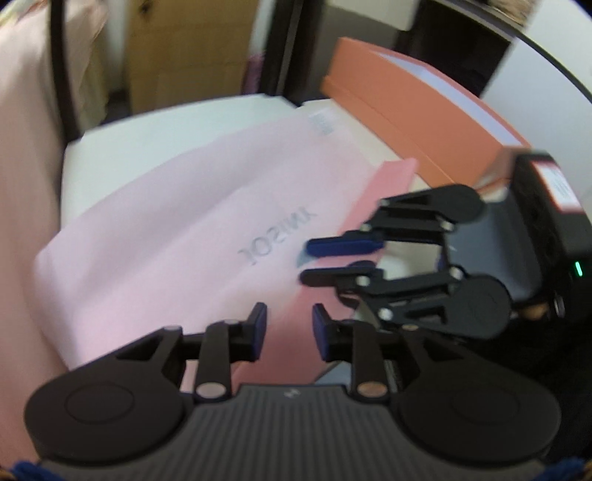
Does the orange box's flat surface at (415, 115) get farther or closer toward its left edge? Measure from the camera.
Farther.
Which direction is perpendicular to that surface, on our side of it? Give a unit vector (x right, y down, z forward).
x=-0.82, y=0.28, z=-0.50
